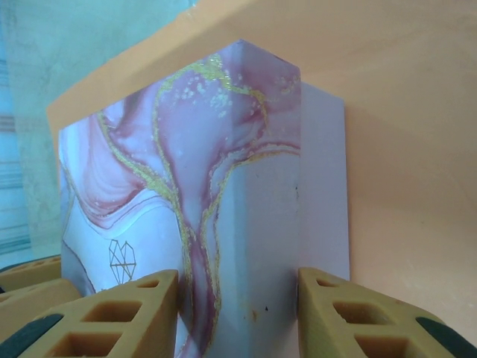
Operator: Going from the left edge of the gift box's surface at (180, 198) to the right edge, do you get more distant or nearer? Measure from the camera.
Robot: nearer
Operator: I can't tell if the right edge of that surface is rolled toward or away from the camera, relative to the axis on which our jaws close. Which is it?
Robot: toward
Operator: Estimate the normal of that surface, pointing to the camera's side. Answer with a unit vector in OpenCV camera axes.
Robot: x=-0.68, y=0.05, z=-0.73
